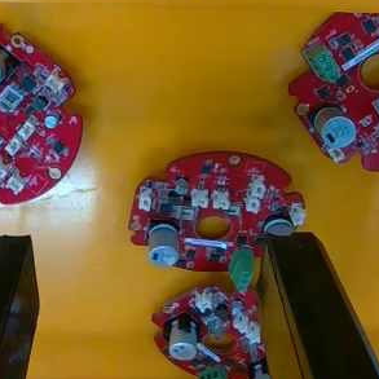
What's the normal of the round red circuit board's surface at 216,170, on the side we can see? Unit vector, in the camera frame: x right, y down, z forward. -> (0.06, 0.73, -0.68)
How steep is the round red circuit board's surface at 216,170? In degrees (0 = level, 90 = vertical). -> 9 degrees.
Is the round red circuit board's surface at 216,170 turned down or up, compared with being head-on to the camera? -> Down.
